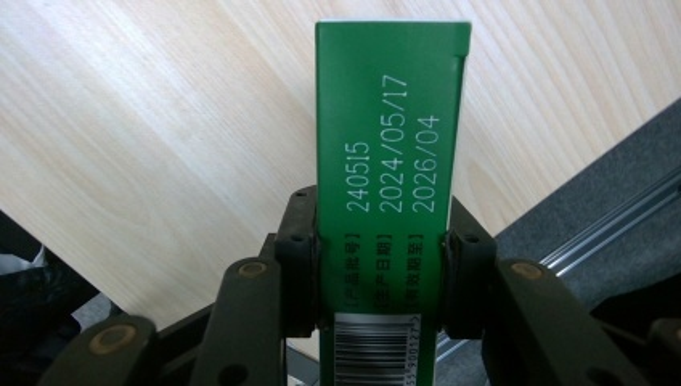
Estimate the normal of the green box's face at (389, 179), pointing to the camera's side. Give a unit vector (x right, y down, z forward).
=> [-0.02, 0.28, -0.96]
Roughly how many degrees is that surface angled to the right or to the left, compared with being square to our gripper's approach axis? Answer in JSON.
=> {"direction": "left", "degrees": 2}
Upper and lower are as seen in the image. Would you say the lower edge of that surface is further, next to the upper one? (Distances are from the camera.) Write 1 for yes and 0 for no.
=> 1
